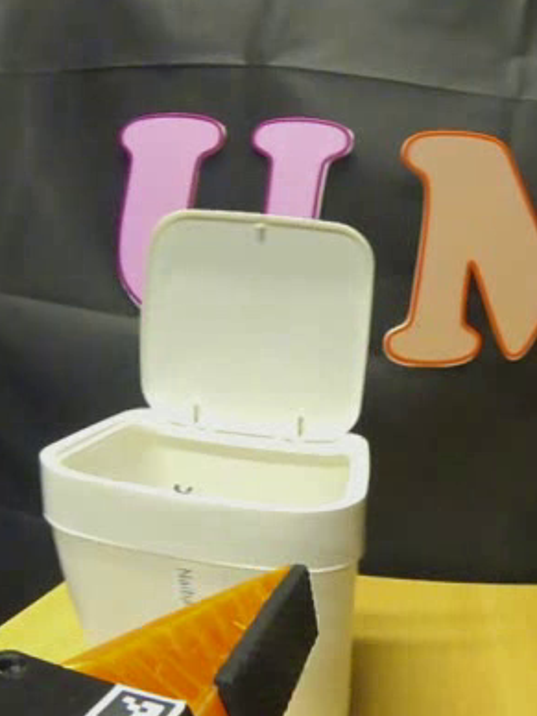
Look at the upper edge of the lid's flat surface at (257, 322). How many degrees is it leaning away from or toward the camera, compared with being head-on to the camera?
9 degrees toward.
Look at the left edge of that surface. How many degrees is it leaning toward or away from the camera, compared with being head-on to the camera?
7 degrees away.
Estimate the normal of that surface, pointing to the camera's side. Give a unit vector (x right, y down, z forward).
[-0.10, 0.23, -0.97]
